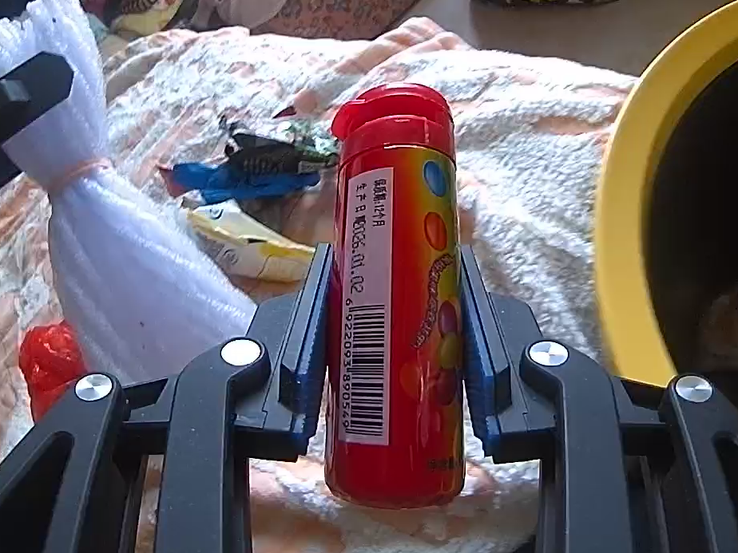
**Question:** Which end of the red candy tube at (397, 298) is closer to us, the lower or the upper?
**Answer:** lower

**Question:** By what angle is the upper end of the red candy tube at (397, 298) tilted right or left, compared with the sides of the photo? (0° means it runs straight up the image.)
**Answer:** 0°

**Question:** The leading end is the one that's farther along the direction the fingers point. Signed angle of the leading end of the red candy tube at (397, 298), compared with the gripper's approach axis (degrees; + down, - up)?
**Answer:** -47

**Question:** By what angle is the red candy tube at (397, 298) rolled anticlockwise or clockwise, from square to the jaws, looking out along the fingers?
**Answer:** 0°

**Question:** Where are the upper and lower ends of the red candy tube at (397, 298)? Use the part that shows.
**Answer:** (396, 85) and (398, 508)

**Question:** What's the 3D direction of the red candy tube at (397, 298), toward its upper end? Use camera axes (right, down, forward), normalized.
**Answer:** x=0.02, y=-0.98, z=0.22

